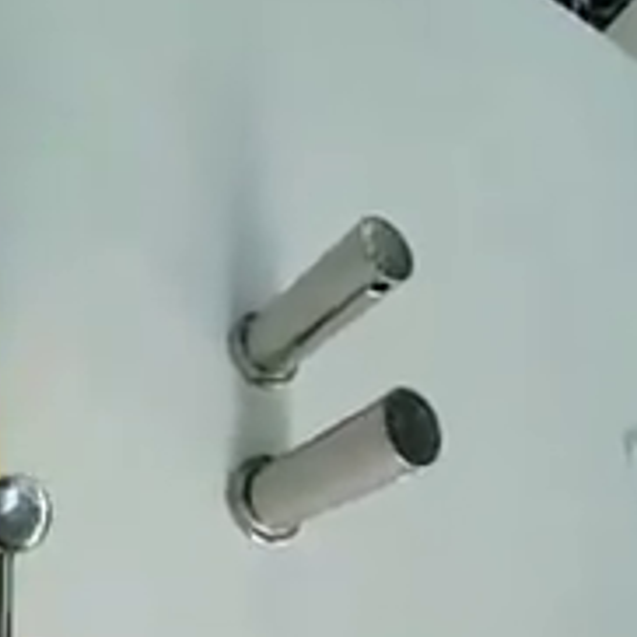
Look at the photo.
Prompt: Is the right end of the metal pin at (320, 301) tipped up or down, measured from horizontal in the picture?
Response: Up

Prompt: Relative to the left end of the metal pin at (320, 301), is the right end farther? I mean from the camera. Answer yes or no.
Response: No

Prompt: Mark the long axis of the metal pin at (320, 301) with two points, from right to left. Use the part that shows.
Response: (400, 233) and (237, 367)

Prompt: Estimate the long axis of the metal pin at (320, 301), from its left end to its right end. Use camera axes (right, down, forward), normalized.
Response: x=0.60, y=-0.45, z=-0.66

